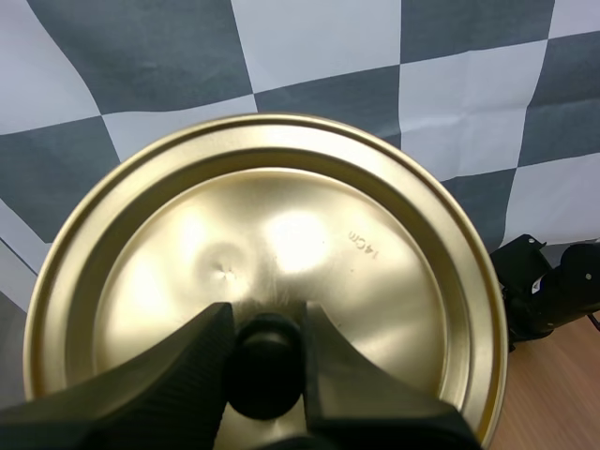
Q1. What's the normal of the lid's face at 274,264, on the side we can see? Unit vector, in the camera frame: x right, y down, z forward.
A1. (0.02, -0.11, -0.99)

